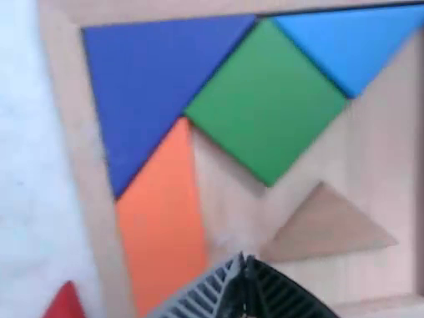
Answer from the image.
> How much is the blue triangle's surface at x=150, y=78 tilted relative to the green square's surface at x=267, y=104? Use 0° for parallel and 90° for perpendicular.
4°
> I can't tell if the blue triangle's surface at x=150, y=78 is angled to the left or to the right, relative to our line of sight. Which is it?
Left
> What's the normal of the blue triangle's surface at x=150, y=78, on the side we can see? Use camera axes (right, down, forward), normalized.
x=-0.13, y=0.08, z=-0.99
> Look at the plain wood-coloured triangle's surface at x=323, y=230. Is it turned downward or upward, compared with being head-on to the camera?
Down
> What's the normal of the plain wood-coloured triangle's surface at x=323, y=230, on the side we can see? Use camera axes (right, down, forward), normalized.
x=-0.06, y=0.13, z=-0.99
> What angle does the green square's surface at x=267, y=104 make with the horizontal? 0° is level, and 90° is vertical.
0°
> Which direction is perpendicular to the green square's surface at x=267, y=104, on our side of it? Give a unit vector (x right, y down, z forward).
x=-0.07, y=0.11, z=-0.99
